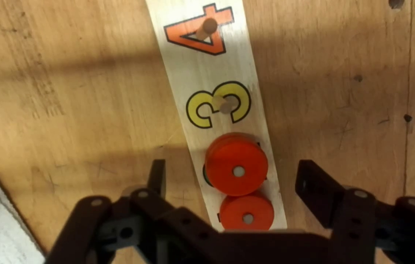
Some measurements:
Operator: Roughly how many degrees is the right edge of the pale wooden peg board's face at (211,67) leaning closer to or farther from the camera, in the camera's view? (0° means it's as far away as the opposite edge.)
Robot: Farther by 6°
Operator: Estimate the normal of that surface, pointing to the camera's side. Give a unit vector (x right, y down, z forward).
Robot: x=0.10, y=0.26, z=-0.96
